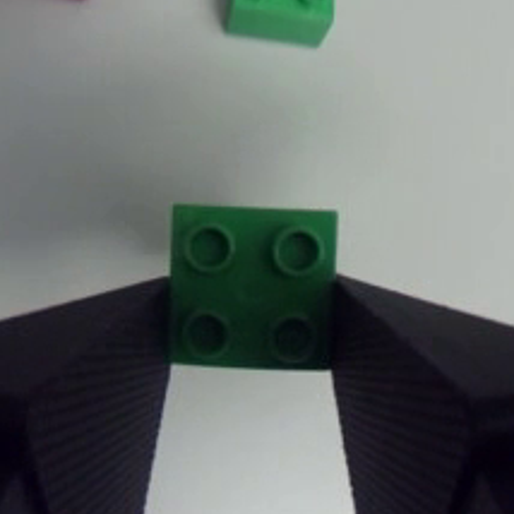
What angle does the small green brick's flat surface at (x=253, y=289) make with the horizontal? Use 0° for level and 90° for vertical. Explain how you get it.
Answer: Normal (right, down, forward): [0.00, 0.04, -1.00]
Up: [0.17, -0.10, -0.98]
Result: 12 degrees
